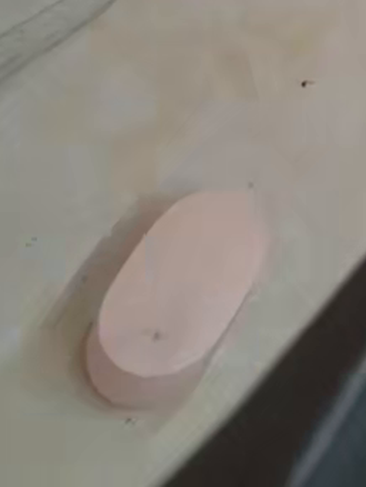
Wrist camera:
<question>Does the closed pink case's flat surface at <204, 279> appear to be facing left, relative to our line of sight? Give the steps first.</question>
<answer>Normal (right, down, forward): (0.17, -0.47, -0.87)
Result: no</answer>
